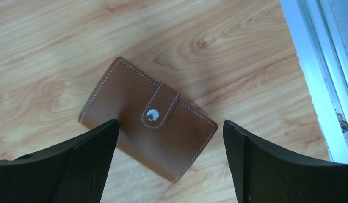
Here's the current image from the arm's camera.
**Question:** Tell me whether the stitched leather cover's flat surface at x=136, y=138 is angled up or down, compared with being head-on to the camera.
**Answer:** down

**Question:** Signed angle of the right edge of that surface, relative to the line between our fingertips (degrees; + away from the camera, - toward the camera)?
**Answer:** -1

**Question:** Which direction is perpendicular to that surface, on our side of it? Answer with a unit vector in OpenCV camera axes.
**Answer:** (-0.04, 0.12, -0.99)

